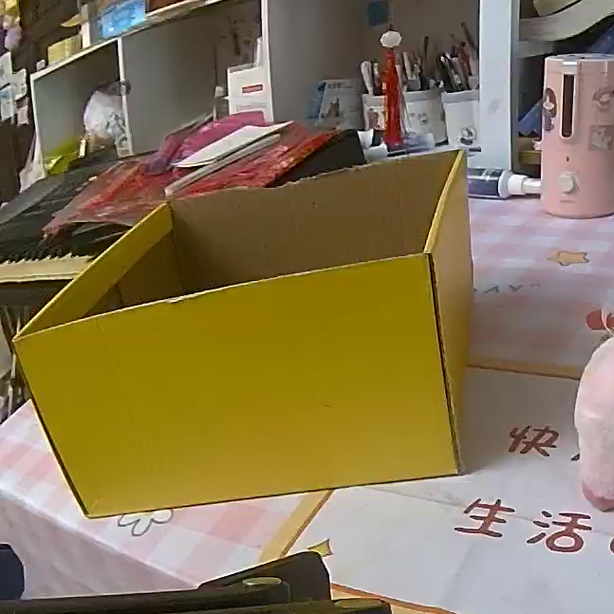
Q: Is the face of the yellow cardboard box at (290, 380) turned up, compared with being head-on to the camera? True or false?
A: False.
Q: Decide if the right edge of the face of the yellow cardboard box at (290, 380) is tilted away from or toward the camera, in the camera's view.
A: Toward.
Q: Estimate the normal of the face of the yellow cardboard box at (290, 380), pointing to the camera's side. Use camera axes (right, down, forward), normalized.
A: x=-0.20, y=0.42, z=-0.89
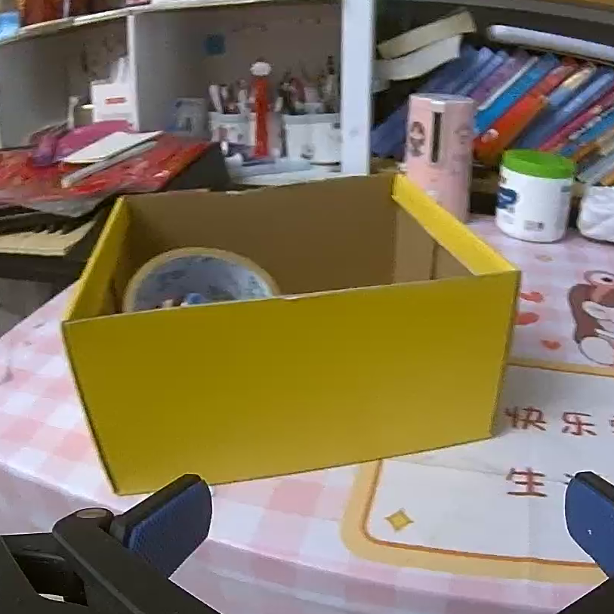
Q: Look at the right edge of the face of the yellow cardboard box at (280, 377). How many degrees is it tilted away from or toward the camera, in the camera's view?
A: 9 deg away.
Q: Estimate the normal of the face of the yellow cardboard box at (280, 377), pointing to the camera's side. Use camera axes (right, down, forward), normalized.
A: x=0.16, y=0.47, z=-0.87
